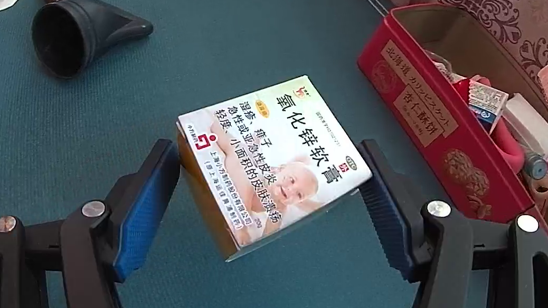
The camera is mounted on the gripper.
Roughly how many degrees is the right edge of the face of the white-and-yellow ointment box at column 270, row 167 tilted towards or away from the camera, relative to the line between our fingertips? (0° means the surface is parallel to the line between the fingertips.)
away by 11°
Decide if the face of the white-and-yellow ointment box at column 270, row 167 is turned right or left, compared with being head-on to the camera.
right
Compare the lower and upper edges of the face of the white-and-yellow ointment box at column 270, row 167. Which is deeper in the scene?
upper
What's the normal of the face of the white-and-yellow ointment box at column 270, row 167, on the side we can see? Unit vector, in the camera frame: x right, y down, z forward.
[0.23, -0.33, -0.92]
